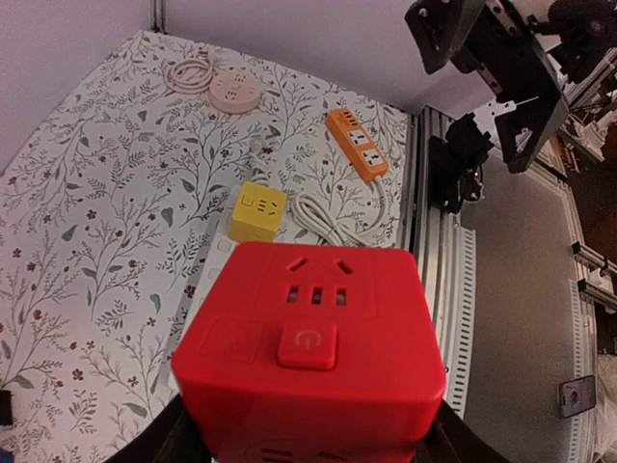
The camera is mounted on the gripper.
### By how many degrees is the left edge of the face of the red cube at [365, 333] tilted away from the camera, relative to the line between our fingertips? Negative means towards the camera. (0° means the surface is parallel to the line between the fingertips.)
0

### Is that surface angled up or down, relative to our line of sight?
up

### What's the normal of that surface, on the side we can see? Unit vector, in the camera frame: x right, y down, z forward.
x=0.01, y=-0.88, z=-0.47

